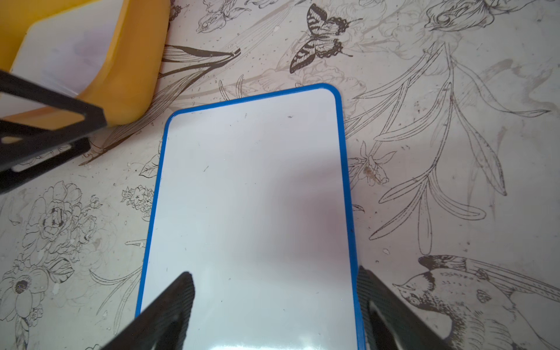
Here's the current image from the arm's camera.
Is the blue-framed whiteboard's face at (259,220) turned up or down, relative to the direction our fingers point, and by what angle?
Up by 42 degrees
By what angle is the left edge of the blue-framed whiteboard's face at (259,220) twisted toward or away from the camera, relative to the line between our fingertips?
Away from the camera by 15 degrees
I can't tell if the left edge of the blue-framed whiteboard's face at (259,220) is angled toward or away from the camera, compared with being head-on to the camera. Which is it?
Away from the camera
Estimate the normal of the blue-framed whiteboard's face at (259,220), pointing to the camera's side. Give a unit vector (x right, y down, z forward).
x=-0.25, y=-0.25, z=-0.94
